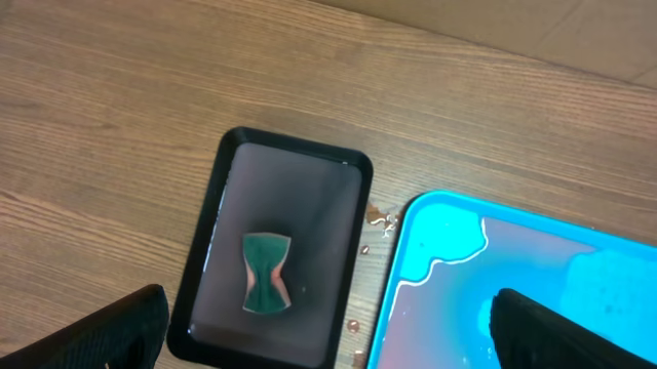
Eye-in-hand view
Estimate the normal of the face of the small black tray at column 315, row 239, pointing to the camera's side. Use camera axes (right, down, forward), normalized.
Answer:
x=0.01, y=-0.18, z=-0.98
